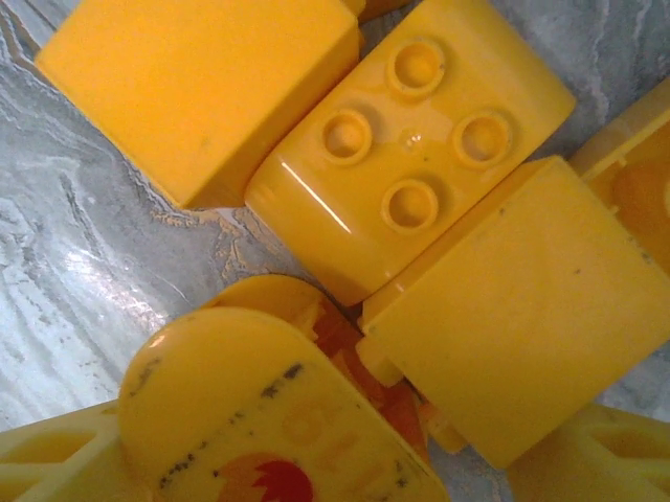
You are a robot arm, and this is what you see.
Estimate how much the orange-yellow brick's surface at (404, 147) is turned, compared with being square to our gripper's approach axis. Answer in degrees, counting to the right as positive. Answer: -4
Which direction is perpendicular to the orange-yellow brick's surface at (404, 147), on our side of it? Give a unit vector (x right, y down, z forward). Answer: (-0.07, 0.07, -0.99)
